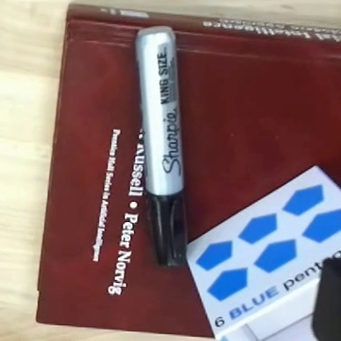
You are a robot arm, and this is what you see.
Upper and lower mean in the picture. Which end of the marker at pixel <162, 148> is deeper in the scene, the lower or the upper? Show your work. Ends: lower <170, 266>; upper <154, 26>
Axis, upper to lower (right, down, forward): x=0.06, y=0.91, z=0.41
Result: The lower end
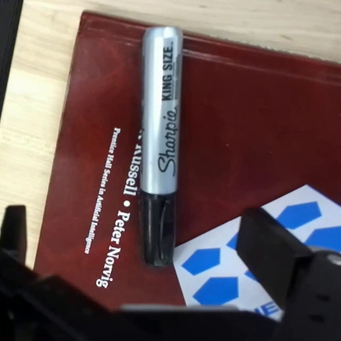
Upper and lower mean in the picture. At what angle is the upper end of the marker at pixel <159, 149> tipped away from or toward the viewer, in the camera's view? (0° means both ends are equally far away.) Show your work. Ends: upper <163, 26>; lower <155, 266>
Axis, lower to upper (right, down, forward): x=0.03, y=-0.95, z=-0.30
Result: 16 deg toward the viewer
